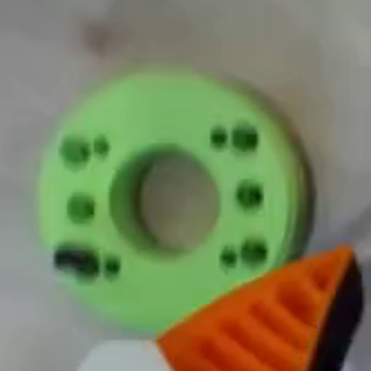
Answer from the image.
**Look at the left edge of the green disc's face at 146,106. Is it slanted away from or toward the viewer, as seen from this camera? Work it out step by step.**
Normal (right, down, forward): x=-0.37, y=0.00, z=-0.93
Result: away from the viewer

